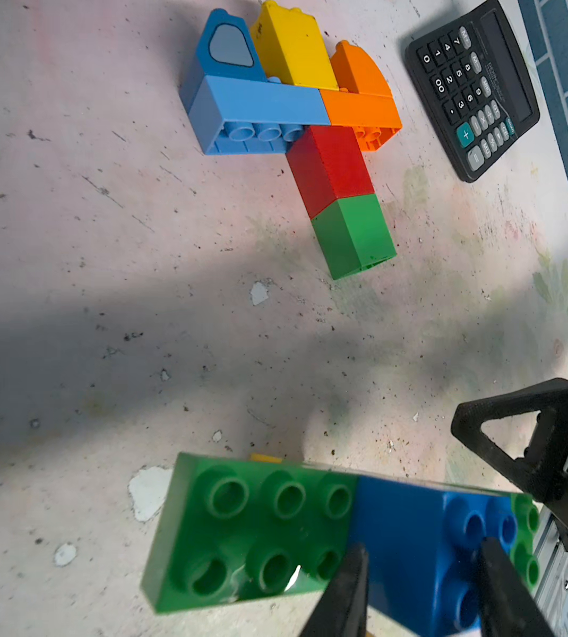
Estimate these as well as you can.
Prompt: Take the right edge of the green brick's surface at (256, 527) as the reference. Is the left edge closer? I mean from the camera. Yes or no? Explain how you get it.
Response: Normal (right, down, forward): x=0.34, y=-0.16, z=-0.93
Result: Yes

